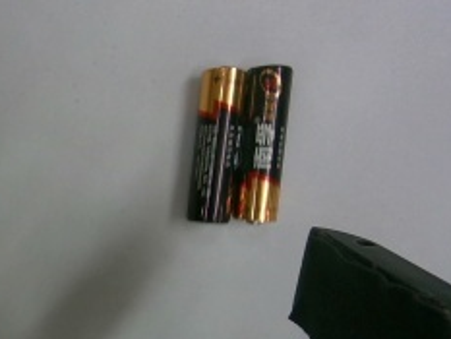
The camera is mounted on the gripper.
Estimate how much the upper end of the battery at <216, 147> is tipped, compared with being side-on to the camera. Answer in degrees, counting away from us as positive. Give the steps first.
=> Ends: upper <224, 66>; lower <208, 222>
Axis, lower to upper (right, down, forward): [0.08, -1.00, 0.05]
Result: 6
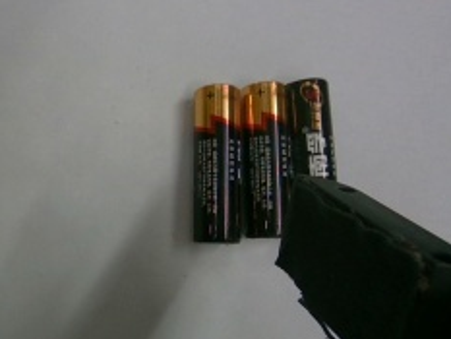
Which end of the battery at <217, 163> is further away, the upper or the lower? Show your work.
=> Ends: lower <217, 242>; upper <217, 84>
Axis, upper to lower (right, down, forward): [0.00, 0.99, -0.15]
Result: the upper end
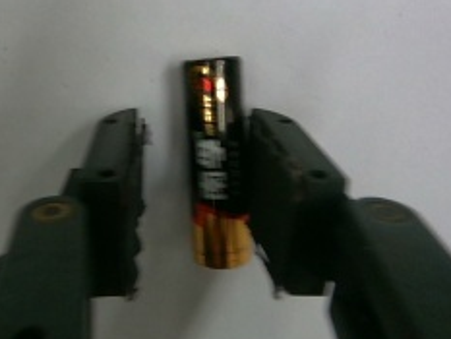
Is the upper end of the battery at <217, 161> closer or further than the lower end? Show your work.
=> Ends: upper <214, 58>; lower <219, 268>
Axis, lower to upper (right, down, forward): [-0.01, -0.99, -0.17]
Result: closer
